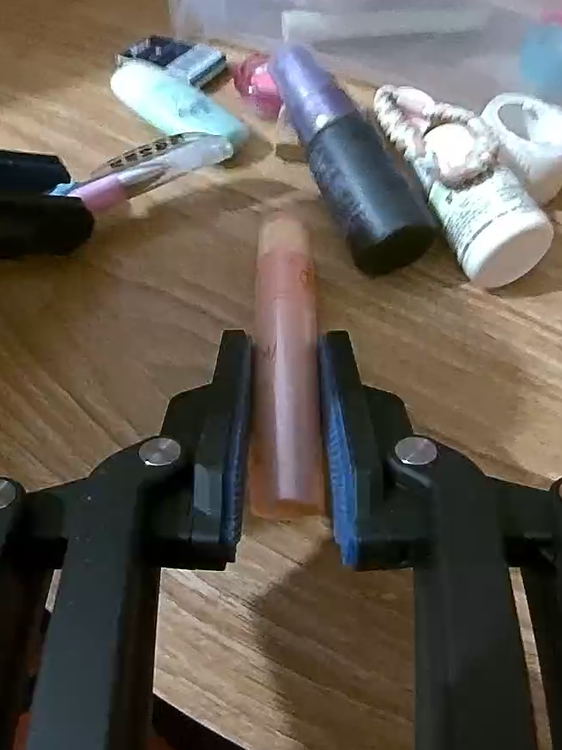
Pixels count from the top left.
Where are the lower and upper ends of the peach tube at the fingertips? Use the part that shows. (x=285, y=518) and (x=287, y=214)
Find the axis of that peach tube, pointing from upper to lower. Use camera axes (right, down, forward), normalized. (-0.01, 0.83, -0.56)
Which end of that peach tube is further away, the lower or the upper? upper
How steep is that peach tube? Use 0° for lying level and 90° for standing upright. 8 deg
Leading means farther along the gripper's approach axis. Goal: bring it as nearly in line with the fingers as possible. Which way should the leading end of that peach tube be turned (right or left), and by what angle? turn it 1 deg left
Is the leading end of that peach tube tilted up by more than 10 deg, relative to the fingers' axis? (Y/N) Y
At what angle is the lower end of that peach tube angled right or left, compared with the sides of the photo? 0 deg
